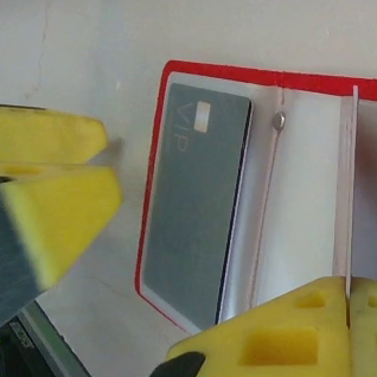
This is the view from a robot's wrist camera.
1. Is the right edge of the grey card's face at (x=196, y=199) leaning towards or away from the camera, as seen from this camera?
Towards the camera
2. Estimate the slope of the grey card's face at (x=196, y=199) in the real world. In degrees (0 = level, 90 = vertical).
2°
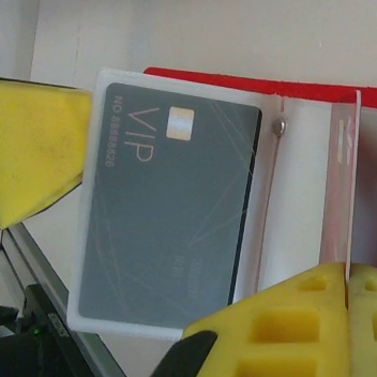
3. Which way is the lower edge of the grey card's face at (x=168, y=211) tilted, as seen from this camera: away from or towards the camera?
Away from the camera
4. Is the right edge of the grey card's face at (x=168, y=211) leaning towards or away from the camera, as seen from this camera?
Towards the camera
